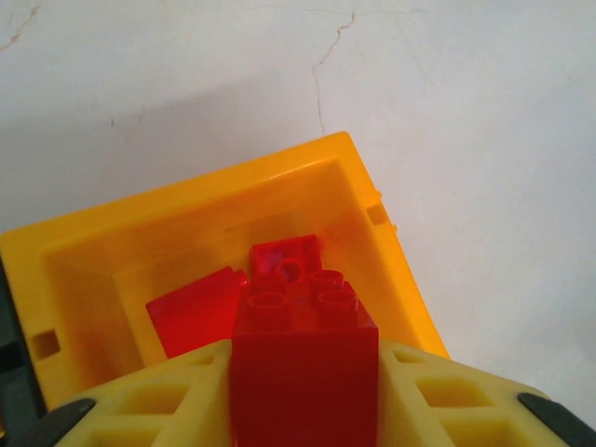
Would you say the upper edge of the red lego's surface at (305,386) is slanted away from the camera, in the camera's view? No
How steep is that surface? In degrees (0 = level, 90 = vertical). 24 degrees
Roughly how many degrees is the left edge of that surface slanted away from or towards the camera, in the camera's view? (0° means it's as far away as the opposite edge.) 7 degrees towards
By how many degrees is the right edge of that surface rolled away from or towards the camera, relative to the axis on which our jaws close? 5 degrees away
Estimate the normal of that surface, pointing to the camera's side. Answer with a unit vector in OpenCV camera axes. [0.08, 0.19, -0.98]
